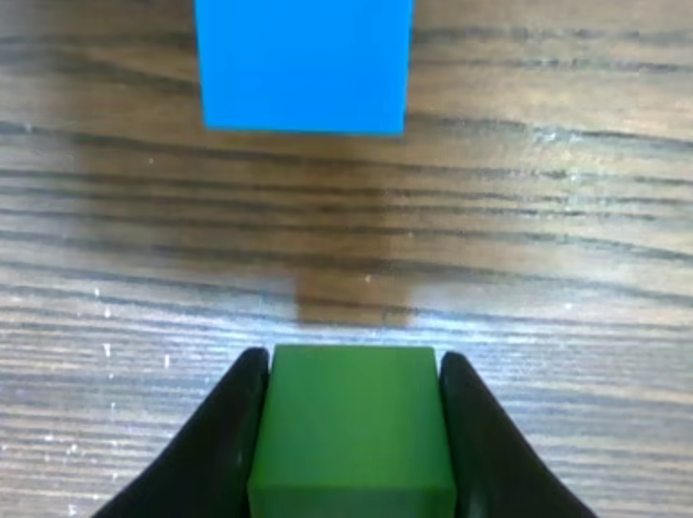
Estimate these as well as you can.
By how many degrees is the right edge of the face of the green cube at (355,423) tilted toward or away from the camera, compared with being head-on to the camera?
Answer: away from the camera by 5 degrees
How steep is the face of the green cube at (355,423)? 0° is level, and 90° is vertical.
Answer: 87 degrees
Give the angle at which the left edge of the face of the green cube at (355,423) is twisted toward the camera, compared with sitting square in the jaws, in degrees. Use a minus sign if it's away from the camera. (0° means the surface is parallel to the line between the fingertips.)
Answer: 2
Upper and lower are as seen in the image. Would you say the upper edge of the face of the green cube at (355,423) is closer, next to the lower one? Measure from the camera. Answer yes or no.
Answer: no
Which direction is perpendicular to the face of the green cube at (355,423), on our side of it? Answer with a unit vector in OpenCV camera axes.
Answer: [0.05, -0.82, -0.57]
